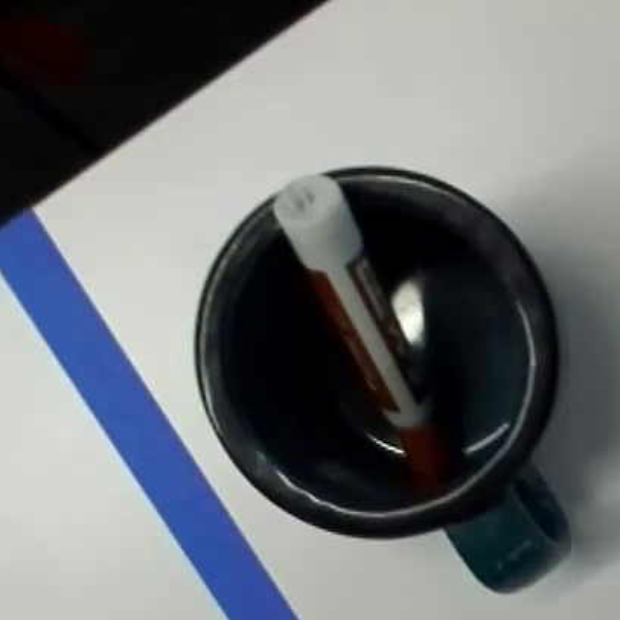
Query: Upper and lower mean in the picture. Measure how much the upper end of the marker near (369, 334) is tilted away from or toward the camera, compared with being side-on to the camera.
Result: 45 degrees toward
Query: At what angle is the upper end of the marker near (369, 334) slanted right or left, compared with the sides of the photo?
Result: 25 degrees left
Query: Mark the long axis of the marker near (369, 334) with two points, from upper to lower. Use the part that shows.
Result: (297, 179) and (435, 478)
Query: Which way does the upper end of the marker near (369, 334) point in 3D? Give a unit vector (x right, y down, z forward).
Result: [-0.33, -0.67, -0.66]
